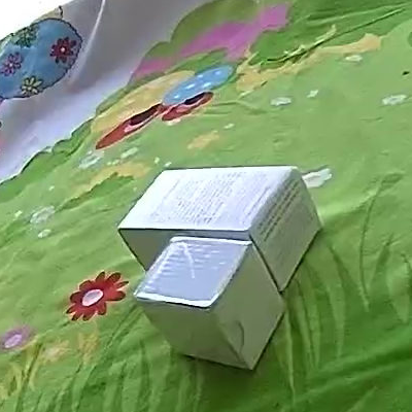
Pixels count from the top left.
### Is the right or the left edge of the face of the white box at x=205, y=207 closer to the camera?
the right edge

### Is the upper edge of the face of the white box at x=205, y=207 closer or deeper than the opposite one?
deeper

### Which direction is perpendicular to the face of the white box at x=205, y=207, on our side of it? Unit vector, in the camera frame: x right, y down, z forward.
(-0.45, -0.73, -0.51)

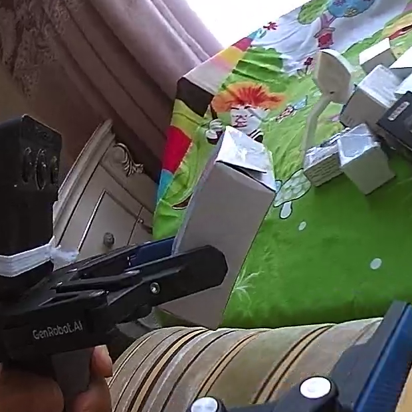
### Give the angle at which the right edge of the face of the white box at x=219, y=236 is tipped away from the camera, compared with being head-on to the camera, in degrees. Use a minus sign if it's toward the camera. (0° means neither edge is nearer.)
-6

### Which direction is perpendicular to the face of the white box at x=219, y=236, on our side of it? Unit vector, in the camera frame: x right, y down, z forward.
(-0.13, 0.42, -0.90)

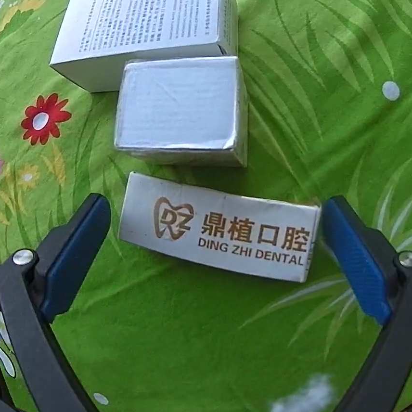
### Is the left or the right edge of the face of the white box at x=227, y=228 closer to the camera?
the right edge

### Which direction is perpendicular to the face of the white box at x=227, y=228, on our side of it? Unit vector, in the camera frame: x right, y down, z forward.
(-0.23, 0.06, -0.97)

